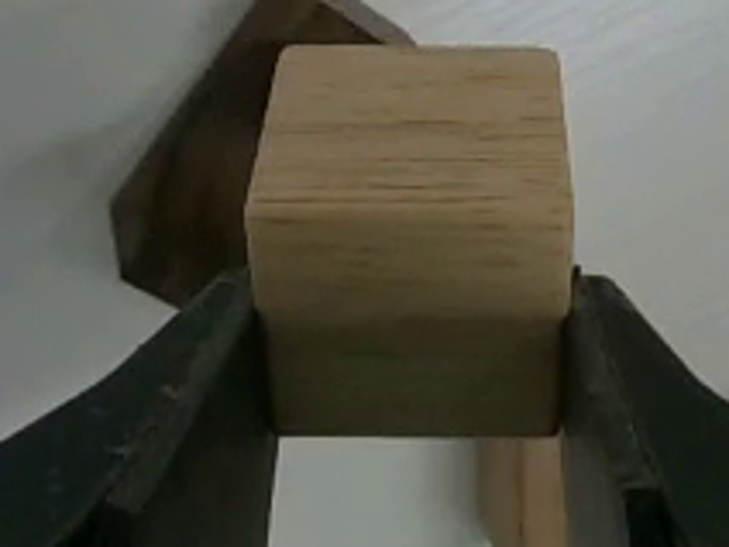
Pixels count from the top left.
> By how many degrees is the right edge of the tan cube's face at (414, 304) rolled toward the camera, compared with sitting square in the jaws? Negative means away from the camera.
3
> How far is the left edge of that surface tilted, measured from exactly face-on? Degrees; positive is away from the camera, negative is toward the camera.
6
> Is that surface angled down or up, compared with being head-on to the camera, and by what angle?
41° down
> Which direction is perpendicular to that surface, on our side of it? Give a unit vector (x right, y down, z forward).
[-0.11, 0.63, -0.77]
